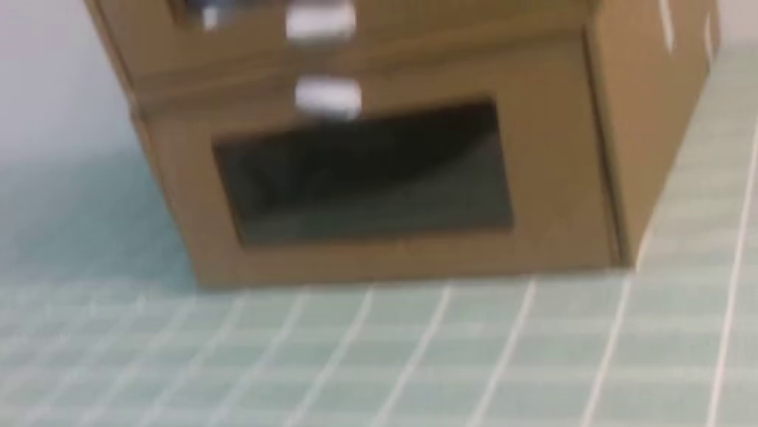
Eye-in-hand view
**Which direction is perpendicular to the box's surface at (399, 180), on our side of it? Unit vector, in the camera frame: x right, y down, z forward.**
[-0.38, 0.50, -0.78]

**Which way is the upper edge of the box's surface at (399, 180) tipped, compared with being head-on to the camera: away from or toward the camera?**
toward

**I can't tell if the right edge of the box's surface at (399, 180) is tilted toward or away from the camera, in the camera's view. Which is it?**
toward

